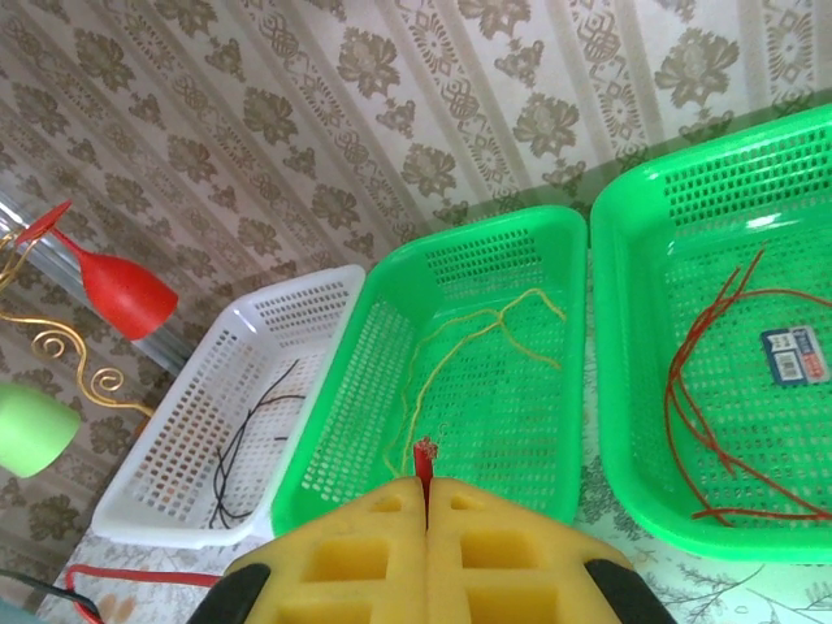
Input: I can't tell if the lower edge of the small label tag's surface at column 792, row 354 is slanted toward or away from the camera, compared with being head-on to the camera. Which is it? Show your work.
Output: Normal (right, down, forward): [-0.48, -0.64, -0.60]
Result: Toward the camera.
